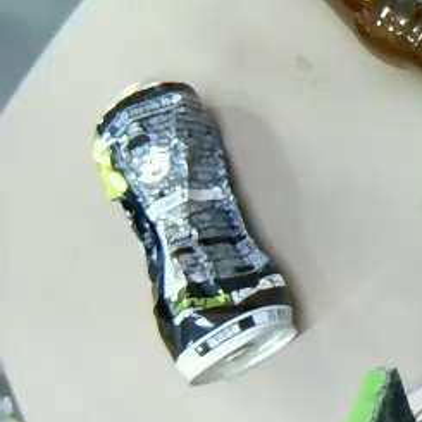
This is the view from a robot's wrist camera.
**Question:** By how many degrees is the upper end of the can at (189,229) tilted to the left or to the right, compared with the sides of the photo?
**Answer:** left by 20°

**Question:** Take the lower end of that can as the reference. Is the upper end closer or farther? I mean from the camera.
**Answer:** farther

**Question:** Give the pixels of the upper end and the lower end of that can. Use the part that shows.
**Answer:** (144,85) and (246,369)

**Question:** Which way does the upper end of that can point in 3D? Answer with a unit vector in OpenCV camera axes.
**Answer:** (-0.34, -0.88, 0.33)

